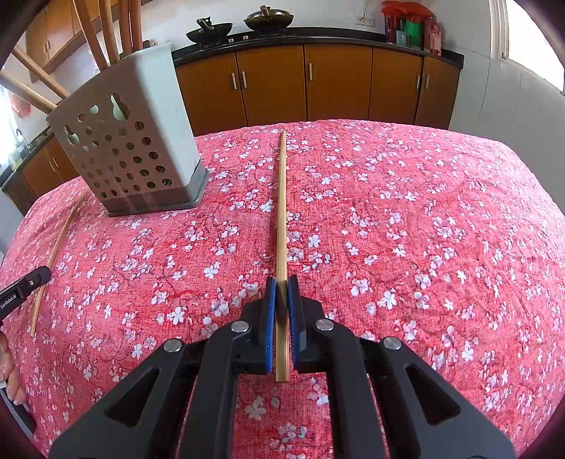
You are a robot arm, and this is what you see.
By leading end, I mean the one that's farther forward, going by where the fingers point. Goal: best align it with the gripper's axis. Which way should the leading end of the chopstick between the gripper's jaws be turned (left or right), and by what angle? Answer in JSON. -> {"turn": "none", "degrees": 0}
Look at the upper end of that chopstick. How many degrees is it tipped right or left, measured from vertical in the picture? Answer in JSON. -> {"direction": "none", "degrees": 0}
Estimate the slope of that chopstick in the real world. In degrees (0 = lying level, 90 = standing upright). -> 0 degrees
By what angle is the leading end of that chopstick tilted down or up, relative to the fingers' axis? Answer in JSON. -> {"direction": "up", "degrees": 34}
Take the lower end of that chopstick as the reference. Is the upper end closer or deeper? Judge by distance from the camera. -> Deeper
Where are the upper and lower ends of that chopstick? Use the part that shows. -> <282, 129> and <281, 381>
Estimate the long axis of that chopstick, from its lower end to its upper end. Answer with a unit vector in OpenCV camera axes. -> x=0.00, y=-0.76, z=0.65
